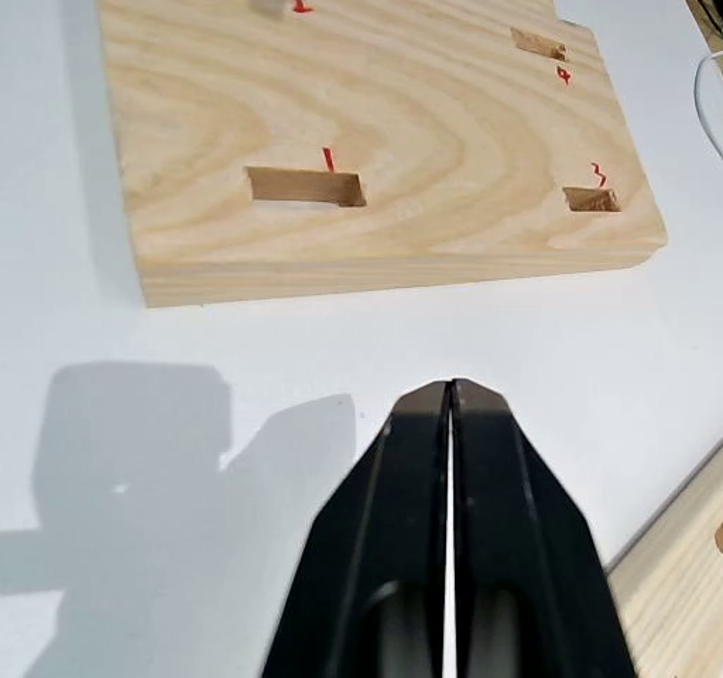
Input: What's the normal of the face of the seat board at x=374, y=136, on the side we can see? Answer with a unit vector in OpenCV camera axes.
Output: [0.26, -0.32, -0.91]
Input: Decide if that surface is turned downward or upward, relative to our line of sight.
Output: up
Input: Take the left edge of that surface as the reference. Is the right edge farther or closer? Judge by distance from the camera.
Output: farther
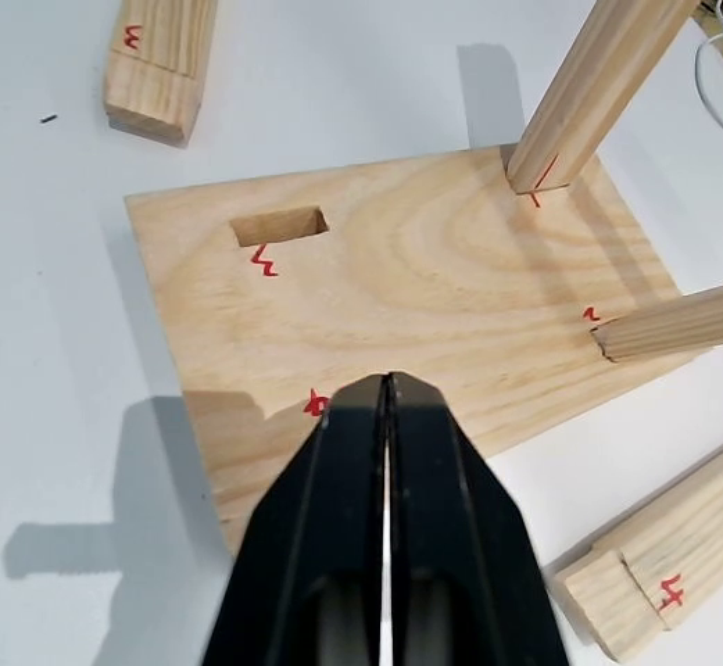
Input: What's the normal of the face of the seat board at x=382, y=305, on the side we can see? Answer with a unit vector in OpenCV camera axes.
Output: [0.21, -0.37, -0.90]
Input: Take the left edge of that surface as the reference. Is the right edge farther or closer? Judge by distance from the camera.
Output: farther
